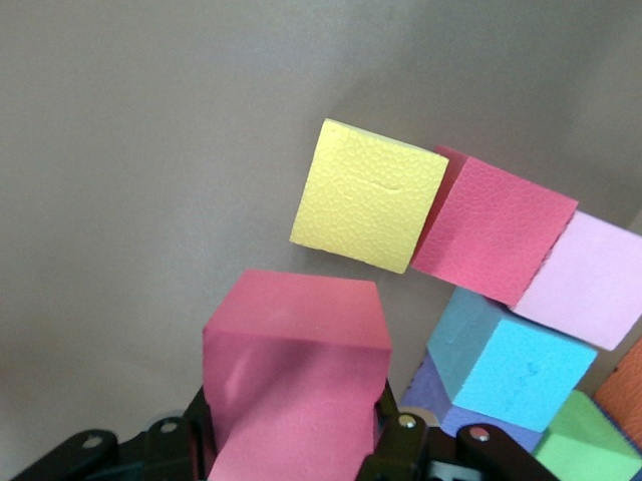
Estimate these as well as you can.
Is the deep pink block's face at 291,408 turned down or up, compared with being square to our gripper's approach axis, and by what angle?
9 degrees down.

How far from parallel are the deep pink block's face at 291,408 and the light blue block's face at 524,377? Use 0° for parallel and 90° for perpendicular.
4 degrees.

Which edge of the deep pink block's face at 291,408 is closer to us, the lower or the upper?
Upper.

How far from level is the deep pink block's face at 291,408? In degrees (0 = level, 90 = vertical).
3 degrees.

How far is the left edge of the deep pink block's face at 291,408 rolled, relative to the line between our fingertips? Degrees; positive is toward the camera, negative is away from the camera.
-1

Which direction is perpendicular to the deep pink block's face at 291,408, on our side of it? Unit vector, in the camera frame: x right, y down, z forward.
(-0.01, 0.26, -0.97)

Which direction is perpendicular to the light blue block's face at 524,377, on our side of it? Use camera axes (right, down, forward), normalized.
(-0.04, 0.31, -0.95)

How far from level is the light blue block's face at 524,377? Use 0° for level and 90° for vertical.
1 degree.

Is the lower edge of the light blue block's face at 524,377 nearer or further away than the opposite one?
Further away.

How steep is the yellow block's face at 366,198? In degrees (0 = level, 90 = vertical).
1 degree.

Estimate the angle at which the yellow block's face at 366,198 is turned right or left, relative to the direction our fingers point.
1 degree left.

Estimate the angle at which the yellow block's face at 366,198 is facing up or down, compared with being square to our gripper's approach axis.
12 degrees down.

